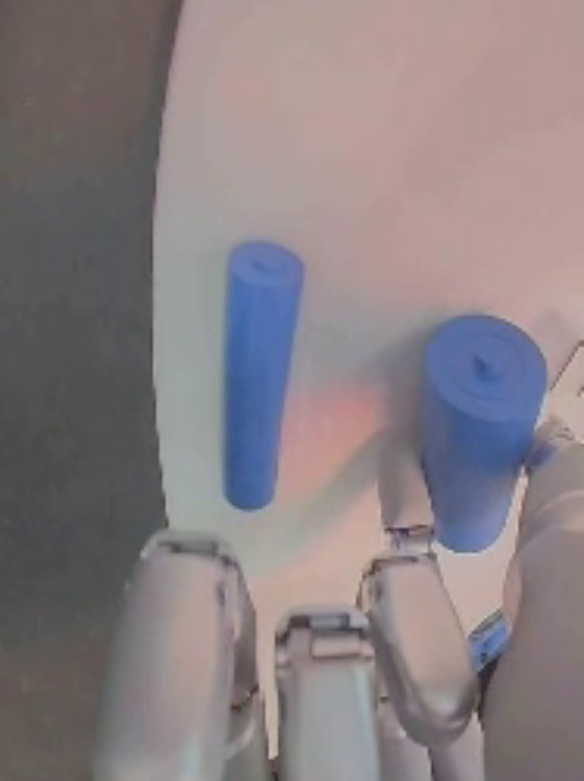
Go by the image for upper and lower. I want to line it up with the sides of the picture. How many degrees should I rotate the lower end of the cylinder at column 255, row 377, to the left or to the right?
turn it 4 degrees right
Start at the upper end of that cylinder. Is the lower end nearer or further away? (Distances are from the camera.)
further away
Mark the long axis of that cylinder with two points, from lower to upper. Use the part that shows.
column 249, row 510 and column 270, row 242
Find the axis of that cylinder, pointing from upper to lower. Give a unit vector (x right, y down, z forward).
[-0.12, 0.80, 0.59]
